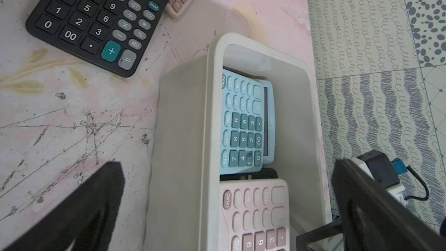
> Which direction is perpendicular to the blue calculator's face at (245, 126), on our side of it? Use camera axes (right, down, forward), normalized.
[0.71, 0.03, -0.70]
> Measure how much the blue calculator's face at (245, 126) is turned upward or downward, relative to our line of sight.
downward by 2 deg
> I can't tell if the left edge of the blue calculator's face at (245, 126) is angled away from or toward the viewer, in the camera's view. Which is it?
toward the viewer
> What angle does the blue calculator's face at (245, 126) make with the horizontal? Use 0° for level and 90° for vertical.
1 deg
